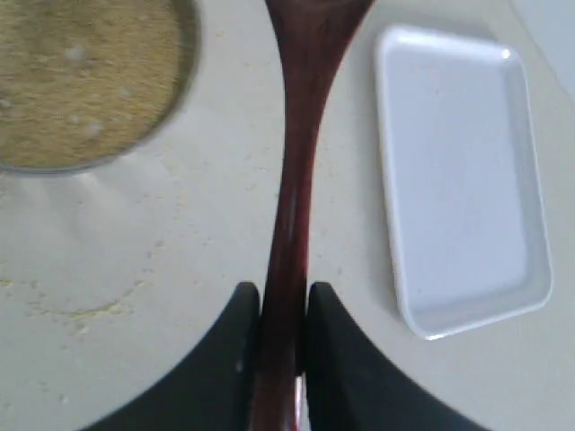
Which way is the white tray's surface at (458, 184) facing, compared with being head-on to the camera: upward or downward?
Upward.

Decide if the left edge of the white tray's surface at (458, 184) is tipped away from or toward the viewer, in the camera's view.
Toward the viewer.

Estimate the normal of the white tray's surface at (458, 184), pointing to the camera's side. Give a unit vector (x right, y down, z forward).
x=0.49, y=-0.08, z=-0.87

